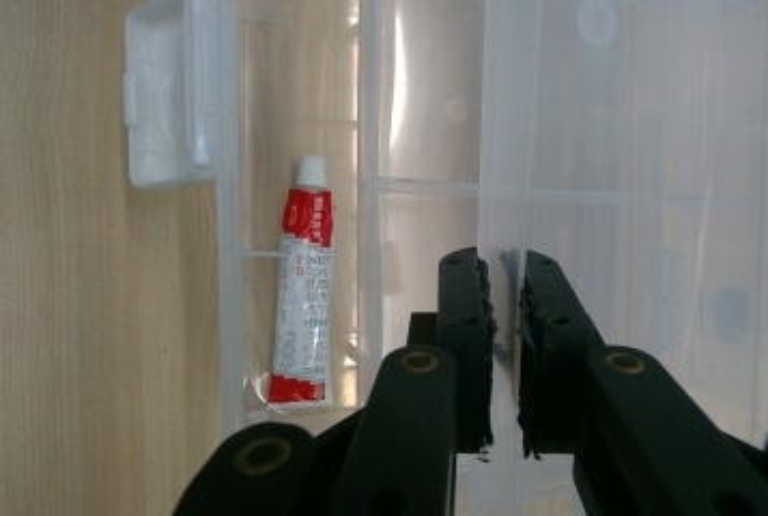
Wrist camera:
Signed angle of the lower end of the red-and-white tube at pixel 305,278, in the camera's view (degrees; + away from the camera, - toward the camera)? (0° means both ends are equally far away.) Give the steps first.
Ends: lower 299,403; upper 311,156
Axis, upper to lower (right, down, forward): (-0.06, 0.99, 0.11)
Result: 10
